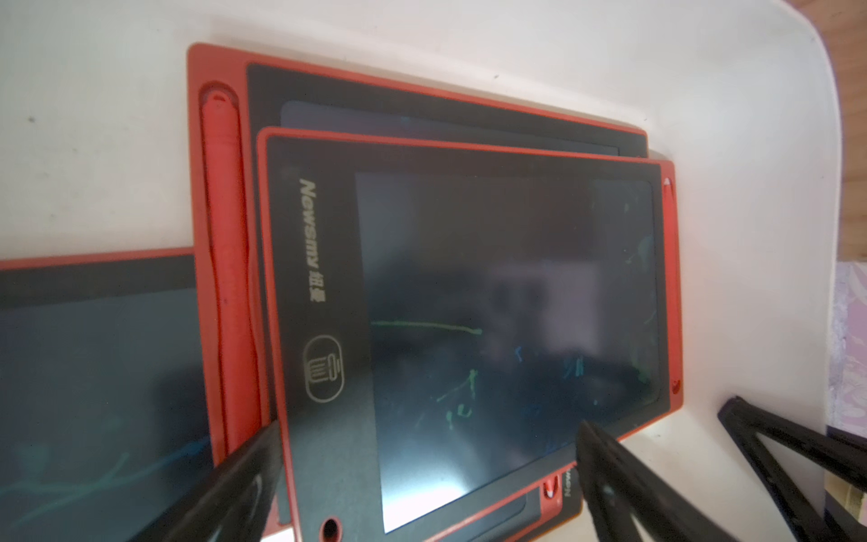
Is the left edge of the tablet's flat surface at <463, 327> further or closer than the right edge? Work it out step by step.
Normal (right, down, forward): (0.45, 0.02, -0.89)
Result: Closer

